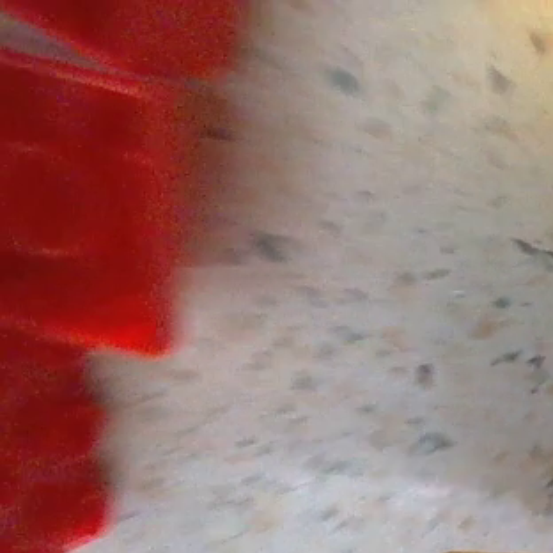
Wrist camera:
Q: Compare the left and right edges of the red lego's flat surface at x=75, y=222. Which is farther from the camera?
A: Left
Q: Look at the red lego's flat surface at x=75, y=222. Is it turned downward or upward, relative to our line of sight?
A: Down
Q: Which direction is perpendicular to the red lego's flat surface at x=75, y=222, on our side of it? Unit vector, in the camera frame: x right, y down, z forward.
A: (-0.42, 0.23, -0.88)
